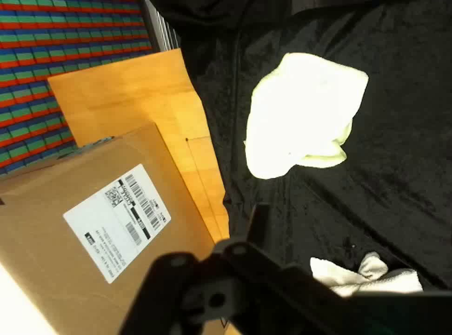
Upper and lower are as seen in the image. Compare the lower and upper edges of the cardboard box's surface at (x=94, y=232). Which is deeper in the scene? The upper edge
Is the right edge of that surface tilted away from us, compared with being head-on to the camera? Yes
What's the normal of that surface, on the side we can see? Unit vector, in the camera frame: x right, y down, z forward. (0.85, -0.27, -0.46)
